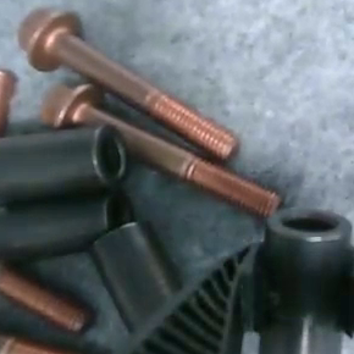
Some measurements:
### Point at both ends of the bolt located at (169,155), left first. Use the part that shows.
(49,90) and (274,212)

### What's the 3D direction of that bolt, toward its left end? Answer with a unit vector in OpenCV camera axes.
(-0.83, -0.48, 0.30)

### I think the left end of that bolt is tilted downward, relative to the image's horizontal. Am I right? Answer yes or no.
No.

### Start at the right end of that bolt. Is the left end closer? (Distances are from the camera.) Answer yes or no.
No.

